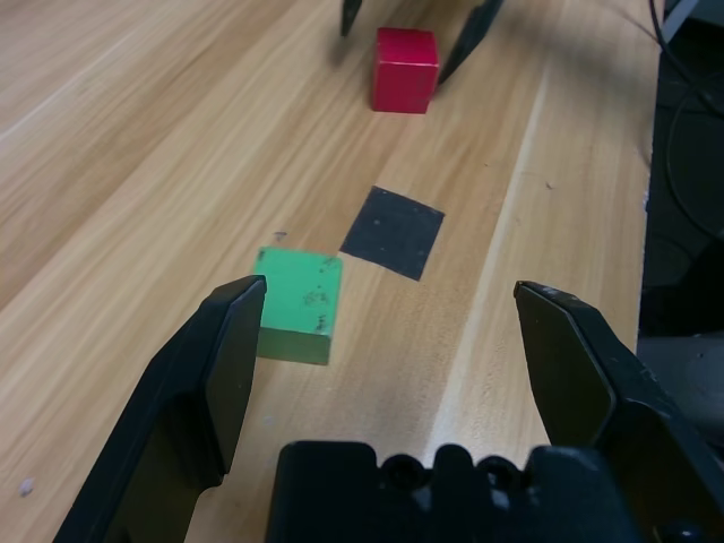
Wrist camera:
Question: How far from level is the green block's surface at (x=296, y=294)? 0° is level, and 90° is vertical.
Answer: 1 deg

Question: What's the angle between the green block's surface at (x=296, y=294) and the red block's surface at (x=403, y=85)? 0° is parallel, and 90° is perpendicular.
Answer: 89 deg

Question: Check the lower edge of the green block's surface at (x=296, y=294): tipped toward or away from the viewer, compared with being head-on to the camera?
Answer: toward

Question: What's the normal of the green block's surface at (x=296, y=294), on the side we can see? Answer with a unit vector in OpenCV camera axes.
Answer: [0.08, -0.51, -0.86]

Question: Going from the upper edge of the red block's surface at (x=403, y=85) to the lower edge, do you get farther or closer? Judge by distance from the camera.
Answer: farther

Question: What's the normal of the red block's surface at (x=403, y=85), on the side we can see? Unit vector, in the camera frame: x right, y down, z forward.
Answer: [0.01, 0.85, -0.52]

